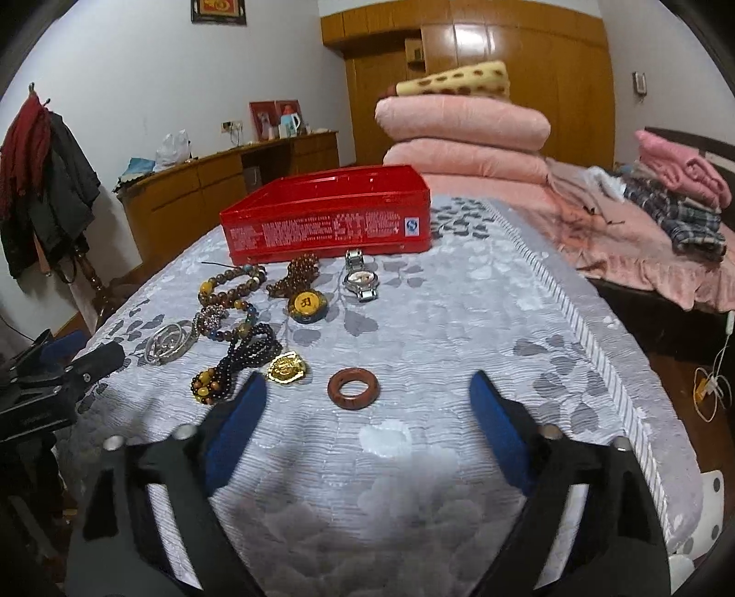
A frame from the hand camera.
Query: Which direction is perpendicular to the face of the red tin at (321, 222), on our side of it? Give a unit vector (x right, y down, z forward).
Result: x=-0.05, y=0.55, z=-0.84
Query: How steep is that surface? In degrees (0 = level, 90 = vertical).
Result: 90 degrees.
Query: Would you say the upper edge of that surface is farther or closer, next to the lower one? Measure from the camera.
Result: Closer.
